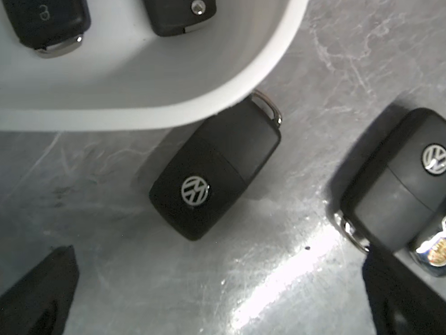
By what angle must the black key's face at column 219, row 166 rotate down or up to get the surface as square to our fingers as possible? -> turn it down by 31 degrees
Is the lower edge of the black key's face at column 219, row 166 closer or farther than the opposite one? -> farther
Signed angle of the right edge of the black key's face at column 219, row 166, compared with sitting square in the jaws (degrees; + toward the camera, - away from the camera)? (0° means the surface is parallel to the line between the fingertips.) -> -4
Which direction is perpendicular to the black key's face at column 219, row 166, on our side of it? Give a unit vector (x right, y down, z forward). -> (0.06, 0.16, -0.98)
